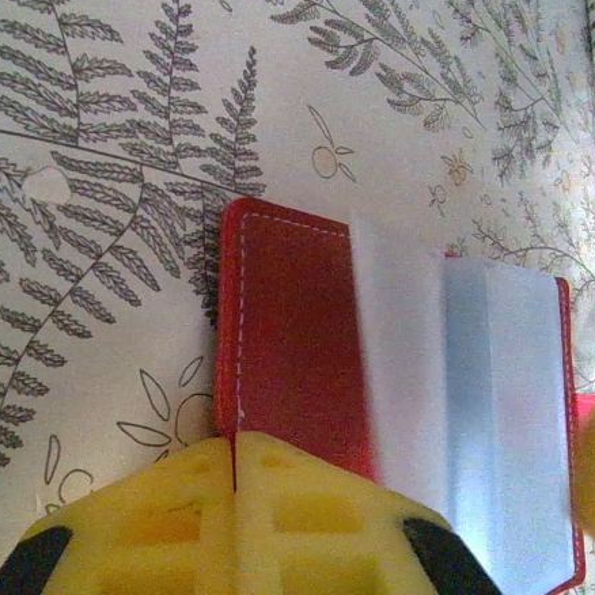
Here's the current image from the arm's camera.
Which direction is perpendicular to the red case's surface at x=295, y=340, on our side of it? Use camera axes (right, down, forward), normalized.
[0.69, -0.07, -0.72]
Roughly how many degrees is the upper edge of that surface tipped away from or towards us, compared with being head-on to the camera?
1 degree away.
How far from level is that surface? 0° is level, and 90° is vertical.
3 degrees.
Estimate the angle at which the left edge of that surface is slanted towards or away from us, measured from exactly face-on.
44 degrees towards.
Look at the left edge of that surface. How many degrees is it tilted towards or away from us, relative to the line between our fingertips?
37 degrees towards.
